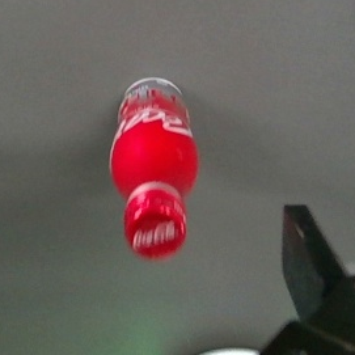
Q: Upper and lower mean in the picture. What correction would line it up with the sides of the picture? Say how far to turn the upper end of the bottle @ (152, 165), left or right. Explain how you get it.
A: Ends: upper (141, 78); lower (162, 258)
Result: turn it 7 degrees right
